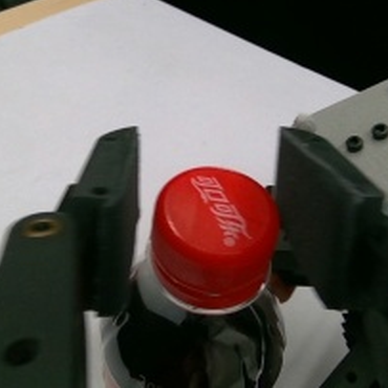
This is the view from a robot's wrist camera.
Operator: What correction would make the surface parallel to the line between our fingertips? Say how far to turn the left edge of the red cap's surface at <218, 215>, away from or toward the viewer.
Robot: Turn it 5° away from the viewer
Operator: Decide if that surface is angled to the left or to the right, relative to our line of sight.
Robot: To the right
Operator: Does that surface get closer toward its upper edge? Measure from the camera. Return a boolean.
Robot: False
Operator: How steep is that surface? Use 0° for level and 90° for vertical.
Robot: 1°
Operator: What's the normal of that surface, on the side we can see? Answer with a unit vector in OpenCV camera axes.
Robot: x=0.12, y=-0.61, z=-0.78
